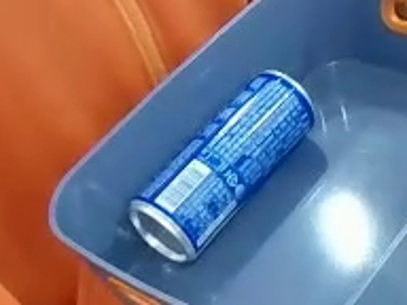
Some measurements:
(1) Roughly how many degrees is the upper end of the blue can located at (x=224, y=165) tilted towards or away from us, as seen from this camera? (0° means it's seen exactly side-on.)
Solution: Away by 26°.
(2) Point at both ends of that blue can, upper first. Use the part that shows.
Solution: (x=301, y=86) and (x=150, y=246)
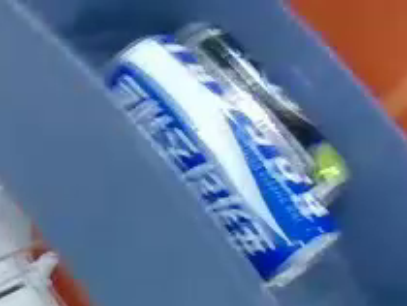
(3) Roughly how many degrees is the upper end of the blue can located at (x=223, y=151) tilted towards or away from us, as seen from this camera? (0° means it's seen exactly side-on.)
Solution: Away by 15°.
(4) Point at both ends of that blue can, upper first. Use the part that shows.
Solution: (x=125, y=48) and (x=311, y=263)
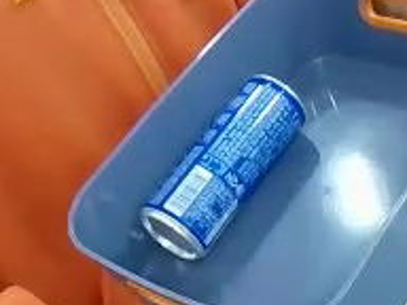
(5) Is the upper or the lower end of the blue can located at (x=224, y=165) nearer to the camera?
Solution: Lower.
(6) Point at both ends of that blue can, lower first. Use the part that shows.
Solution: (x=165, y=247) and (x=285, y=84)
